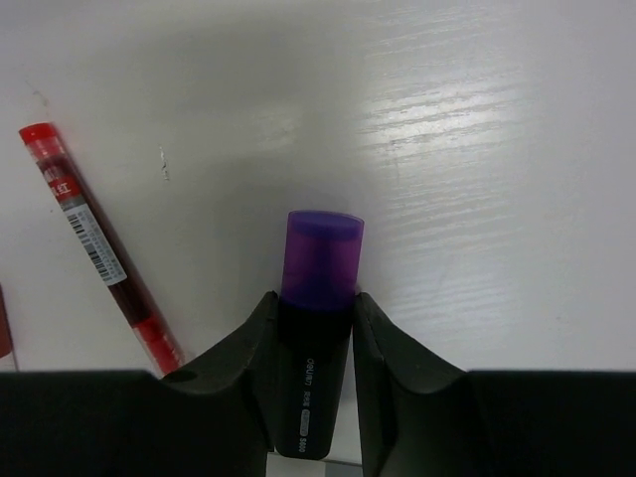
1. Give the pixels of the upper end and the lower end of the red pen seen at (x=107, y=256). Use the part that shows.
(x=32, y=125) and (x=174, y=370)
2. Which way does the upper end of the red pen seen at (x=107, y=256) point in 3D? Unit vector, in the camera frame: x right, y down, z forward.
[-0.36, -0.89, -0.27]
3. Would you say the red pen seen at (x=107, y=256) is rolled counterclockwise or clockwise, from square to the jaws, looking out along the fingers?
Counterclockwise.
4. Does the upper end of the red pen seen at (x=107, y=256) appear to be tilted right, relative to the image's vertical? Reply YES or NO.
NO
